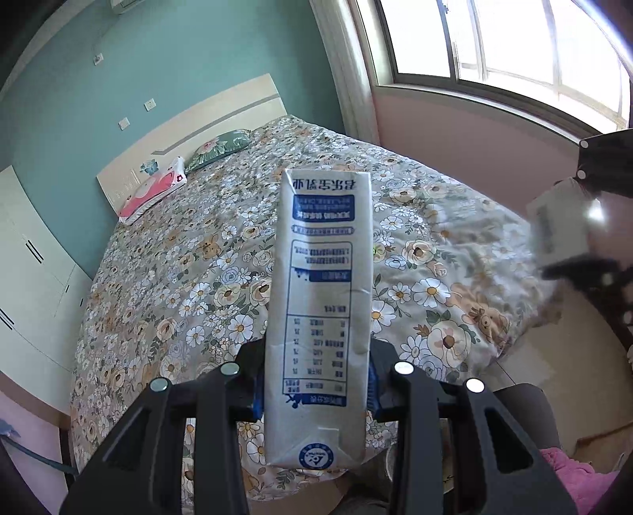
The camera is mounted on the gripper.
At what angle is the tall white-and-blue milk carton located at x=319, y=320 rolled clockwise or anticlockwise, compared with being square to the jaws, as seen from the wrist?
2 degrees clockwise

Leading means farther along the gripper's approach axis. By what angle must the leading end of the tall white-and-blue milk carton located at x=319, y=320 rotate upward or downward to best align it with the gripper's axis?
Turn it 59 degrees down

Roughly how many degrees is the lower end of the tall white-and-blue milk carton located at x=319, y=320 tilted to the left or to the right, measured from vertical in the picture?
2 degrees left

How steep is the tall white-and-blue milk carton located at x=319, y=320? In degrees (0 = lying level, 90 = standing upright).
25 degrees

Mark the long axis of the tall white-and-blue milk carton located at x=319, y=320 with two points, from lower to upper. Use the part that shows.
x=314, y=469 and x=323, y=169

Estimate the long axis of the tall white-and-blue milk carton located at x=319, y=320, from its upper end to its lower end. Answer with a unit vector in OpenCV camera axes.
(-0.03, 0.96, -0.29)

